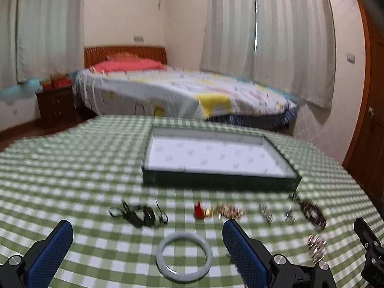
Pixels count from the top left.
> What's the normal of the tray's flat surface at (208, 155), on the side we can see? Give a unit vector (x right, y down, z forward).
(0.12, -0.89, -0.44)
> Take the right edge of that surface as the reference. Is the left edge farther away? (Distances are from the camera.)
no
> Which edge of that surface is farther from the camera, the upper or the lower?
the upper edge
